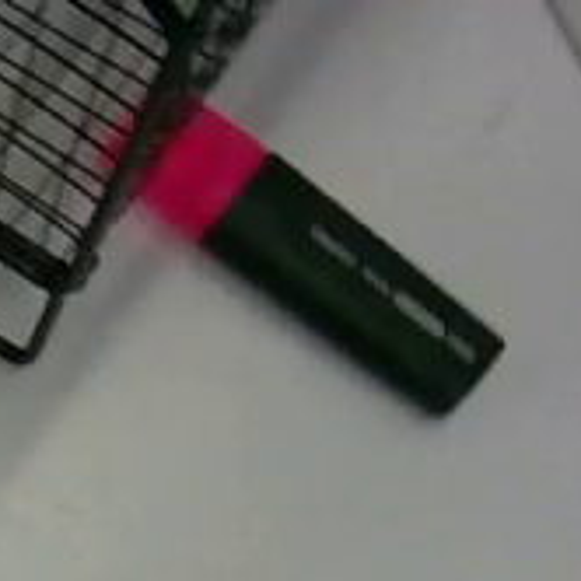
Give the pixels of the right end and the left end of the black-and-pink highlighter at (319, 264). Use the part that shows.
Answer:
(476, 382) and (165, 149)
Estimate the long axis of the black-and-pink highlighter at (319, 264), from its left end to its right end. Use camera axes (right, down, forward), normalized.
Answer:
[0.79, 0.62, 0.02]
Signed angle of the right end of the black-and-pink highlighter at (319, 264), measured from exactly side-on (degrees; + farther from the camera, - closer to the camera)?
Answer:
1
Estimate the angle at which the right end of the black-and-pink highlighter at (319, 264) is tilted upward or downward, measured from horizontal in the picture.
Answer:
37° downward
